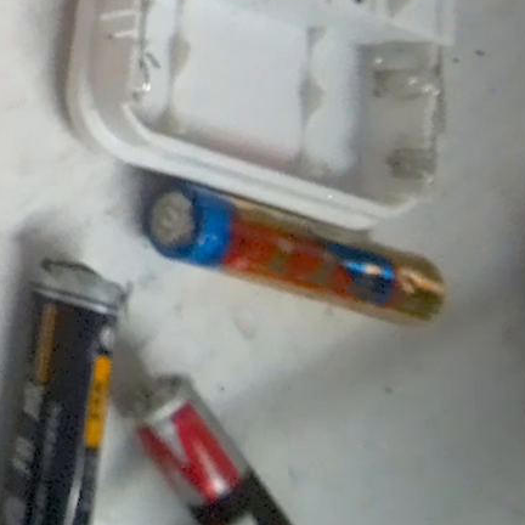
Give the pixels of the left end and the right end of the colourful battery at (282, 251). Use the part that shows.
(148, 206) and (443, 305)
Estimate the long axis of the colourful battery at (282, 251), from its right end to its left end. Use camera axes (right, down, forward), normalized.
x=-0.66, y=-0.19, z=-0.73
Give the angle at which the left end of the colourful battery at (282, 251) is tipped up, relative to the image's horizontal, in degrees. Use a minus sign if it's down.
19
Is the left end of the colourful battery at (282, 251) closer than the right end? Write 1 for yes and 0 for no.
1
